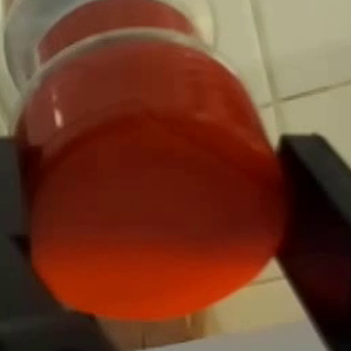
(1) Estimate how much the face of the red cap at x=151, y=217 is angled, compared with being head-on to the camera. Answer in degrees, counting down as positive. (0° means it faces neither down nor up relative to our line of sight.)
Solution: 35
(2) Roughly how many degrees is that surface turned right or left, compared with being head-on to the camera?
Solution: 10 deg right.
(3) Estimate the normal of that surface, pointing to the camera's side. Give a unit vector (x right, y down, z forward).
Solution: (0.17, 0.53, -0.83)
